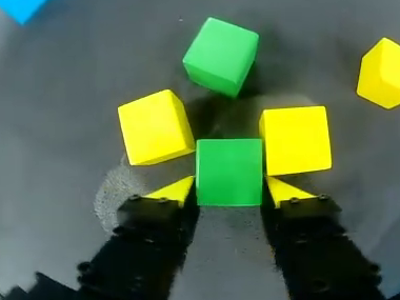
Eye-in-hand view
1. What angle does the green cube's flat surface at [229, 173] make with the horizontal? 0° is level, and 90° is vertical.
2 degrees
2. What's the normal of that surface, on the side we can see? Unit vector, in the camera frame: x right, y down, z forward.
[-0.16, -0.03, -0.99]
